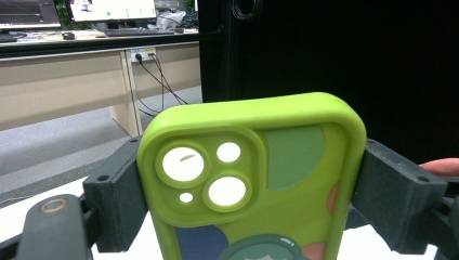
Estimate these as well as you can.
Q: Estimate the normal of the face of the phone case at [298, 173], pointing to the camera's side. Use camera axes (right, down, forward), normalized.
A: (0.10, 0.37, -0.93)
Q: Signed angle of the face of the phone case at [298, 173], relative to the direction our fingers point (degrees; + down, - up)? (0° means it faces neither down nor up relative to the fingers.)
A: 4
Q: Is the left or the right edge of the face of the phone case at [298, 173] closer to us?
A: The left edge.
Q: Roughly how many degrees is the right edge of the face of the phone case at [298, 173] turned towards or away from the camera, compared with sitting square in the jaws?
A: 6° away from the camera.
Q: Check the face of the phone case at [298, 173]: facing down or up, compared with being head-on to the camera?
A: Down.
